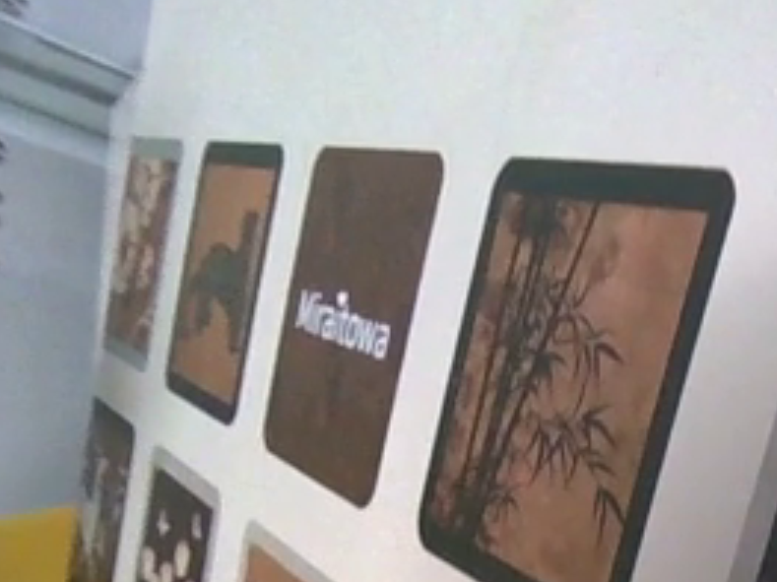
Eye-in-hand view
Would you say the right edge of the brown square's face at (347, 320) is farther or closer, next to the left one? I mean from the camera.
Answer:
closer
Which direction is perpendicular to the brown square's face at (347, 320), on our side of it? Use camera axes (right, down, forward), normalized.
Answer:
(-0.90, -0.23, -0.38)
